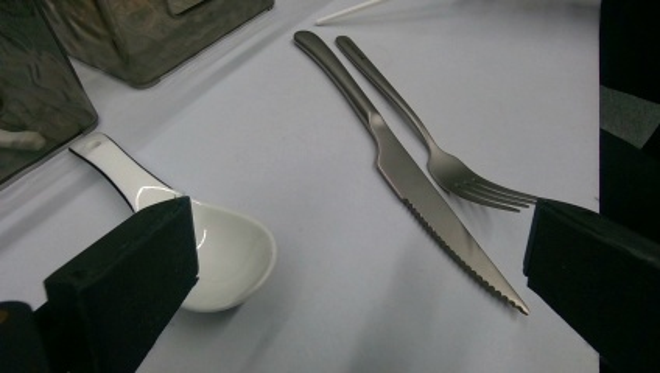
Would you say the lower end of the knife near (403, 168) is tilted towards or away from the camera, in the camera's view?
Towards
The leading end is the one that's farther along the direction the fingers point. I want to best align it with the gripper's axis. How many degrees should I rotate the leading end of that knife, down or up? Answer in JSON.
{"turn": "down", "degrees": 37}
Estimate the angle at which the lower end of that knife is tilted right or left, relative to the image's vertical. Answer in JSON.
{"direction": "right", "degrees": 35}
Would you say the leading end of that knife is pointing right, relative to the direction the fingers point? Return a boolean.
False
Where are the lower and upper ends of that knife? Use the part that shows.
(511, 322) and (303, 27)
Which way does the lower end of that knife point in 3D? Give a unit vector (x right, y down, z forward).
x=0.40, y=0.75, z=-0.53
